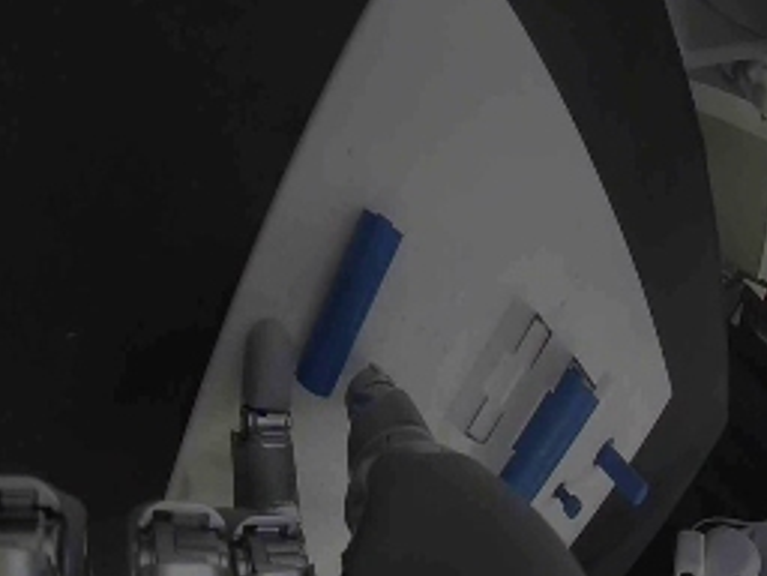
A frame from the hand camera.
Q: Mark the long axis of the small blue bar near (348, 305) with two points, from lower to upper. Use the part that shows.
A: (311, 391) and (386, 218)
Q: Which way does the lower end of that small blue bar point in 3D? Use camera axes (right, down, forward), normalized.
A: x=-0.49, y=0.87, z=0.09
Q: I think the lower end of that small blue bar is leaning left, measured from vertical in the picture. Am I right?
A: yes
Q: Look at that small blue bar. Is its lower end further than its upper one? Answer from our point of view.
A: yes
